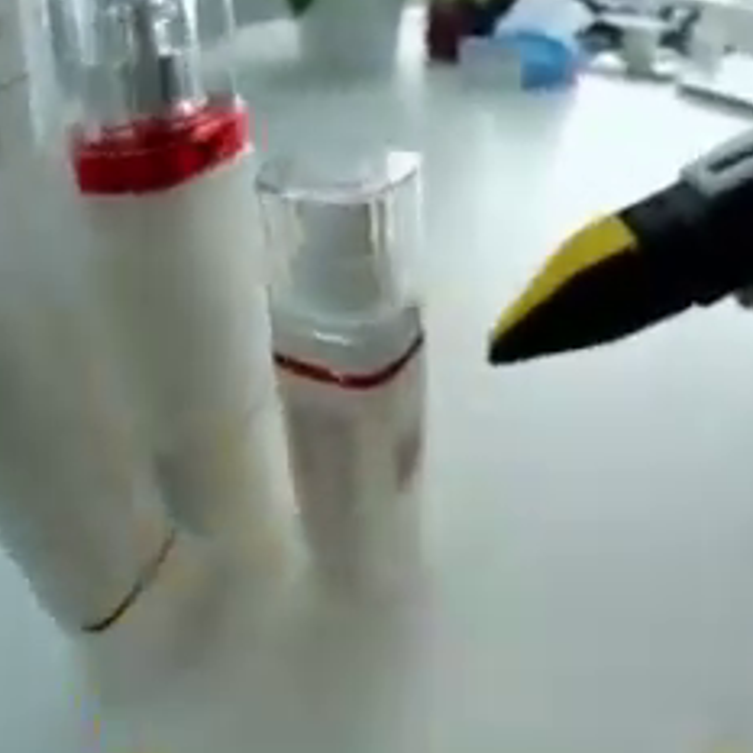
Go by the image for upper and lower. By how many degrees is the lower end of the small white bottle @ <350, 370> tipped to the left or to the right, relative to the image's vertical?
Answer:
2 degrees right
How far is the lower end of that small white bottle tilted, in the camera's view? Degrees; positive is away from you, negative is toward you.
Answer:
33
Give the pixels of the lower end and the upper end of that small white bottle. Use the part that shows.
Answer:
<360, 587> and <343, 155>
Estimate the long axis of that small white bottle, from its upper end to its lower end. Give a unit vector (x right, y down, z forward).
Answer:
[0.02, 0.86, 0.50]
